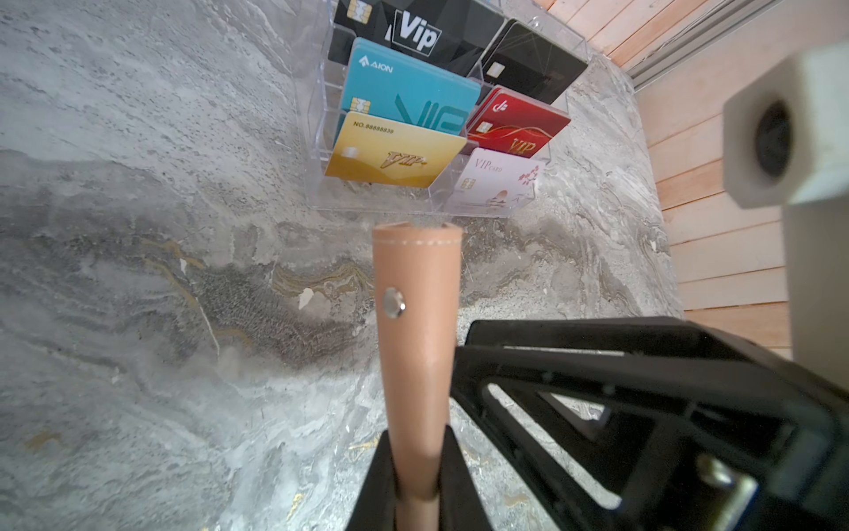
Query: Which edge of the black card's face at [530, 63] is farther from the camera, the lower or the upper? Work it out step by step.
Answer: Normal (right, down, forward): [0.27, 0.92, -0.30]
Result: Lower.
